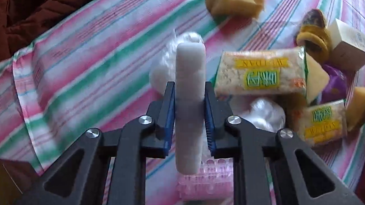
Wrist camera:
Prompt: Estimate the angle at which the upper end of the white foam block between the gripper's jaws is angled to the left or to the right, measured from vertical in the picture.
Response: 1° right

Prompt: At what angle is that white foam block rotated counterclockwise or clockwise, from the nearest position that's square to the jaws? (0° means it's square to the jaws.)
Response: 1° CW

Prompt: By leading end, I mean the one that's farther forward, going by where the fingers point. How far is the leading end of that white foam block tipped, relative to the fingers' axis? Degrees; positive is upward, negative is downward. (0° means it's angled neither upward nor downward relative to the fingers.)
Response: 74

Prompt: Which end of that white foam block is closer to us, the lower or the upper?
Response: Upper

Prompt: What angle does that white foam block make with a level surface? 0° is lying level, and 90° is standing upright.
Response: 34°

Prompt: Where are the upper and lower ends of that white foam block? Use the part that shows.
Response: (191, 42) and (188, 174)

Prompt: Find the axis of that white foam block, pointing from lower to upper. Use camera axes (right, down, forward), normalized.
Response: [0.01, -0.94, -0.34]

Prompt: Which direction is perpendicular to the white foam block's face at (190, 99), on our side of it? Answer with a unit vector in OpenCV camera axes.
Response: [-0.03, 0.33, -0.94]

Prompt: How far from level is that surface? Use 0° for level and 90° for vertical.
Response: 34°

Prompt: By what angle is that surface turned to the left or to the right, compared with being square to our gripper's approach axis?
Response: 1° left

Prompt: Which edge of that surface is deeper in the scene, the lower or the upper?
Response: Lower

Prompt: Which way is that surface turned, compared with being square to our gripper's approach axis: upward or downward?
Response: Up

